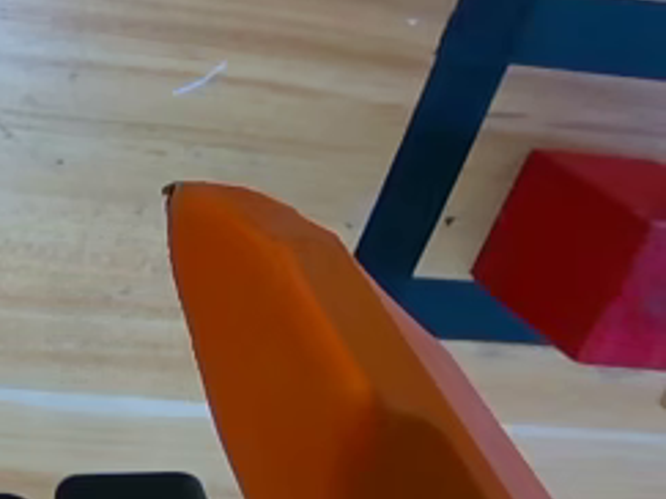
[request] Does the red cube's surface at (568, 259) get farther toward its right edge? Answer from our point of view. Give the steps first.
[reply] Normal (right, down, forward): (-0.81, -0.07, -0.58)
Result: No.
